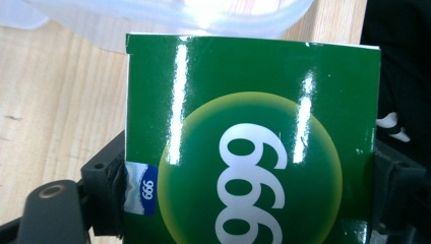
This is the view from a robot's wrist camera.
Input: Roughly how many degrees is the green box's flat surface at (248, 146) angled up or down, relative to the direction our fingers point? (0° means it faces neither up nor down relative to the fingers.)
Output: Up by 15°.
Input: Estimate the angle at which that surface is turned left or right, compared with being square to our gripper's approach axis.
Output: Left by 2°.
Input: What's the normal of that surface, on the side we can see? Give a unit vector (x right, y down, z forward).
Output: [-0.04, 0.04, -1.00]
